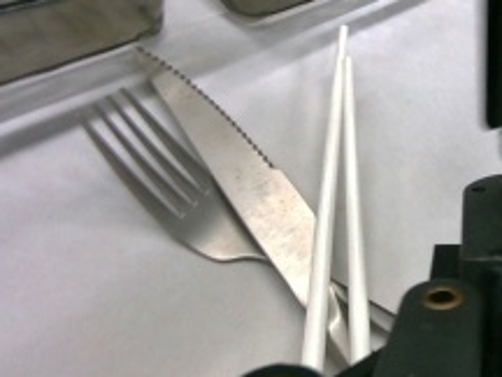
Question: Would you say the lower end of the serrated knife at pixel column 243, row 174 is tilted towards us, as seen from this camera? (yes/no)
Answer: yes

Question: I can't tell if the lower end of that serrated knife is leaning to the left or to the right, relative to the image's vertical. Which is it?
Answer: right

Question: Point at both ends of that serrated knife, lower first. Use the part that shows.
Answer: column 328, row 286 and column 147, row 45

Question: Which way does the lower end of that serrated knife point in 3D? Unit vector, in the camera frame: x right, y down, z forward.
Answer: [0.52, 0.75, -0.40]

